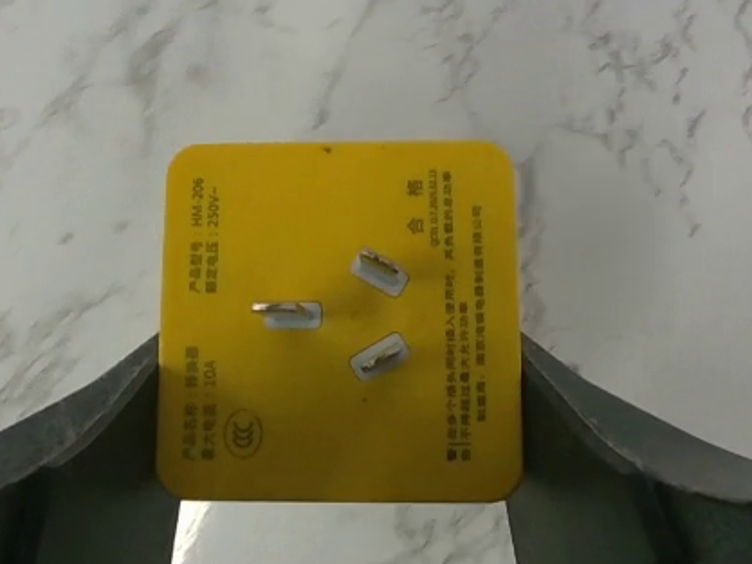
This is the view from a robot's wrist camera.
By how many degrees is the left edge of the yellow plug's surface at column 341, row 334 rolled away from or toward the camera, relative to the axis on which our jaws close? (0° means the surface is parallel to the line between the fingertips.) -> 3° away.
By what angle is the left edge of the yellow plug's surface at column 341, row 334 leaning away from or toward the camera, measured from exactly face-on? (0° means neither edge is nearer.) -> 4° away.
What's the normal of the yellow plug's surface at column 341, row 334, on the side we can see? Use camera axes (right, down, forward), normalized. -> x=-0.01, y=-0.11, z=-0.99
